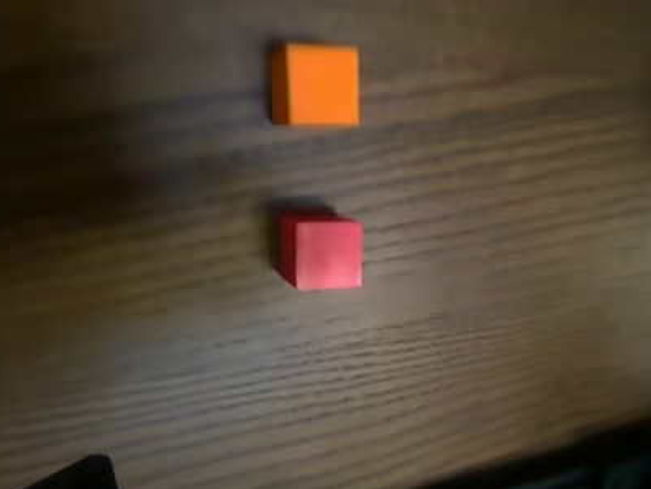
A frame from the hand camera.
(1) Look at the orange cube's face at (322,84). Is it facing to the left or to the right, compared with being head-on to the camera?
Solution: to the right
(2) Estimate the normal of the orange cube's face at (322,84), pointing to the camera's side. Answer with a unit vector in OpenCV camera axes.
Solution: x=0.35, y=0.11, z=-0.93
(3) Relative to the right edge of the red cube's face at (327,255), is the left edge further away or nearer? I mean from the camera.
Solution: nearer
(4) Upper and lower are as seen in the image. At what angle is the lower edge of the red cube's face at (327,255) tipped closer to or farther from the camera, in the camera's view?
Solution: 11° farther from the camera
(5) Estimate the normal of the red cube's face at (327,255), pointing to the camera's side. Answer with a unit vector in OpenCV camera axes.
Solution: x=0.31, y=0.16, z=-0.94
